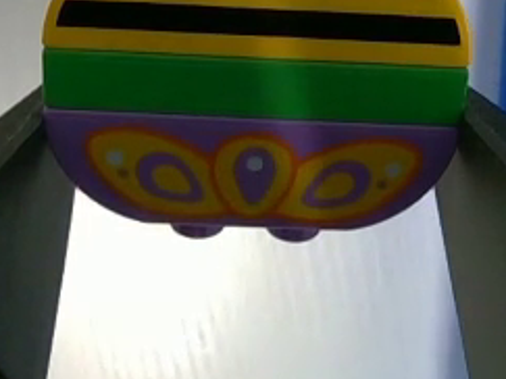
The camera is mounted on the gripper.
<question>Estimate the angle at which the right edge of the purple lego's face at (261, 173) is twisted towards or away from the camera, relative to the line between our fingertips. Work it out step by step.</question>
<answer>Normal (right, down, forward): x=0.00, y=0.55, z=-0.83
Line between the fingertips: x=1.00, y=0.00, z=-0.02
Result: Away by 1 deg.</answer>
